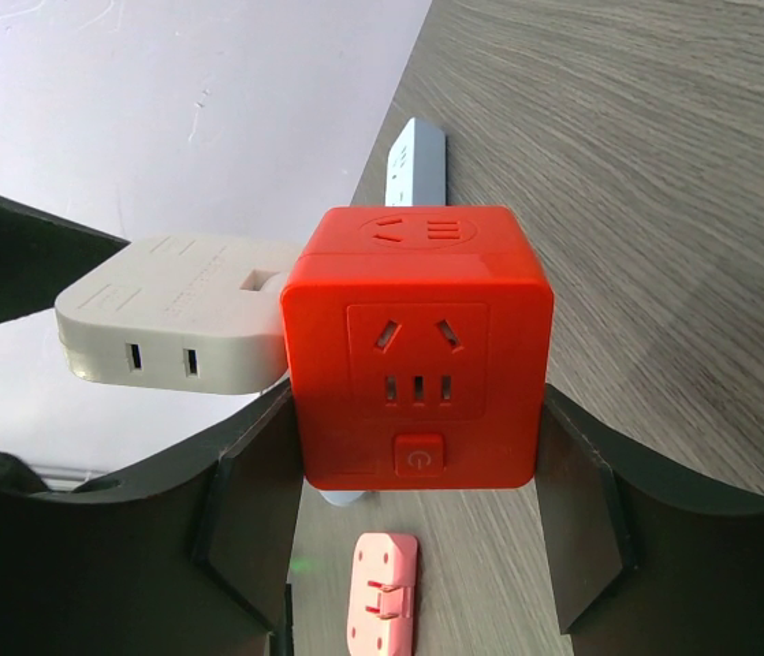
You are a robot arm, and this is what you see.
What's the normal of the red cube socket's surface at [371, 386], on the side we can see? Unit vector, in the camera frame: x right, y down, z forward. (-0.06, 0.44, -0.89)
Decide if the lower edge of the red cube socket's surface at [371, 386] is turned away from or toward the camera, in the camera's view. Away from the camera
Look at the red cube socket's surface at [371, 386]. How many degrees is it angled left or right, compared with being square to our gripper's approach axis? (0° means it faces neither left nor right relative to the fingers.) 2 degrees right
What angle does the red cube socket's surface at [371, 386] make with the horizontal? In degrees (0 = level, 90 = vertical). 75 degrees
